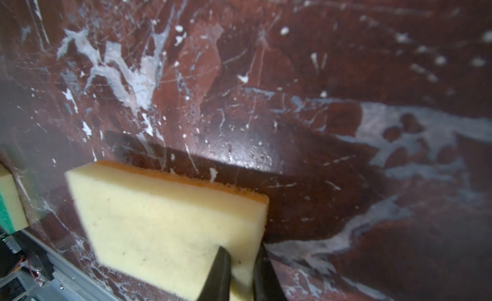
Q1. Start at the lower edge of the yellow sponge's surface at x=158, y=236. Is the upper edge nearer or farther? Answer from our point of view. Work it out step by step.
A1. Normal (right, down, forward): x=-0.29, y=0.33, z=-0.90
Result: Nearer

